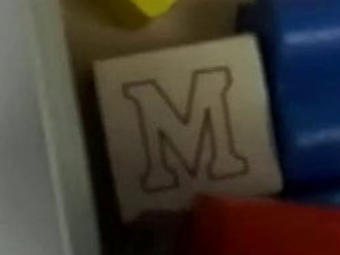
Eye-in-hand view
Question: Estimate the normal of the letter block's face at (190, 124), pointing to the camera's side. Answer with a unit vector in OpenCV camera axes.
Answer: [0.09, 0.01, -1.00]

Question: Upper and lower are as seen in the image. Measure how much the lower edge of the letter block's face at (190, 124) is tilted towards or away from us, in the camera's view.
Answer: 1 degree away.

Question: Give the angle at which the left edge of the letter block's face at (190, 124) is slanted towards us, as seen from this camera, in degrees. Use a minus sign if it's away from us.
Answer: 6

